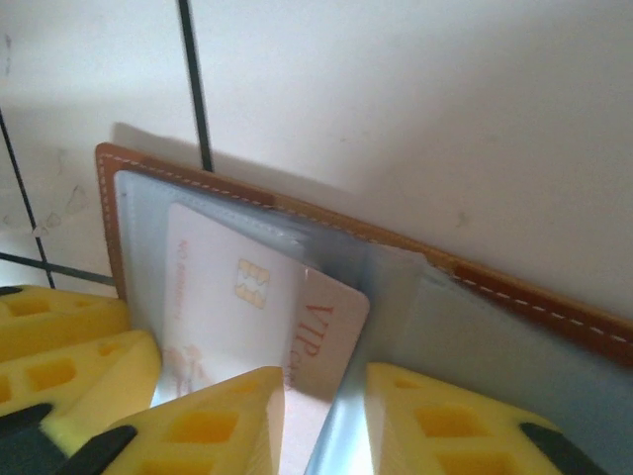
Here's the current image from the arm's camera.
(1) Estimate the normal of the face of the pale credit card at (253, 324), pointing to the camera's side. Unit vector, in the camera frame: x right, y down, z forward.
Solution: x=-0.50, y=0.25, z=-0.83
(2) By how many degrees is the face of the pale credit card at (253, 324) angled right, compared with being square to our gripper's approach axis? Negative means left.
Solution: -30
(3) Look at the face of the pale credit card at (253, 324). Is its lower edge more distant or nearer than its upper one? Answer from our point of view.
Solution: More distant.
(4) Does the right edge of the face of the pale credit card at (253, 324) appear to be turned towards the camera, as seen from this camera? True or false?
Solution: True.
